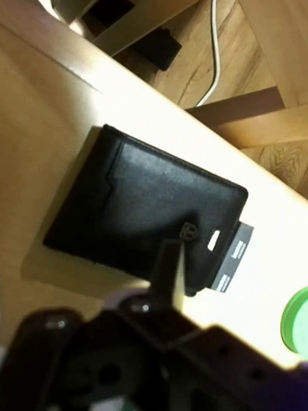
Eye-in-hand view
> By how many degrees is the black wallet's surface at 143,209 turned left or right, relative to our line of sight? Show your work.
Normal (right, down, forward): [0.34, 0.21, -0.92]
Result: 19° right
